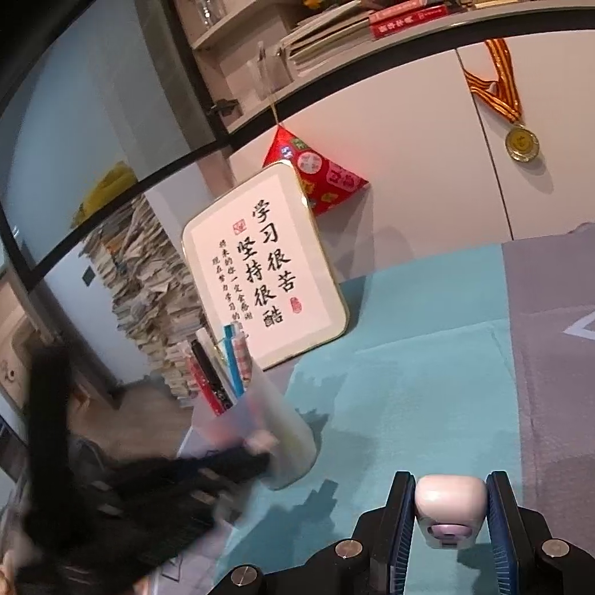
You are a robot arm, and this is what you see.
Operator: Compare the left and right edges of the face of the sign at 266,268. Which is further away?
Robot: the left edge
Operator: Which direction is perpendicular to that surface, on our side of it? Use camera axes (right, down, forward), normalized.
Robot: [-0.39, 0.09, -0.92]
